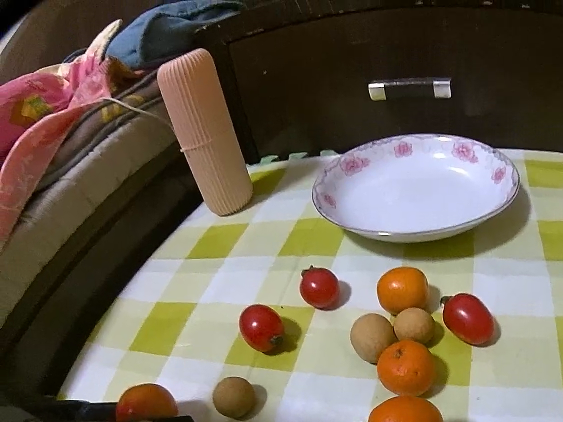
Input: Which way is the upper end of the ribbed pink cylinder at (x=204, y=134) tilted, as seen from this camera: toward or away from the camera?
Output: Toward the camera.
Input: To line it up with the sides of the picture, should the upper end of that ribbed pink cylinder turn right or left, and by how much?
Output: Turn it 19 deg right.
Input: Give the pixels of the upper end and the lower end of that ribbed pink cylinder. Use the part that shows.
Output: (x=180, y=56) and (x=234, y=212)
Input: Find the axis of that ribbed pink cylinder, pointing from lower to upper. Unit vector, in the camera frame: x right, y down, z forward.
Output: x=-0.28, y=-0.83, z=-0.49
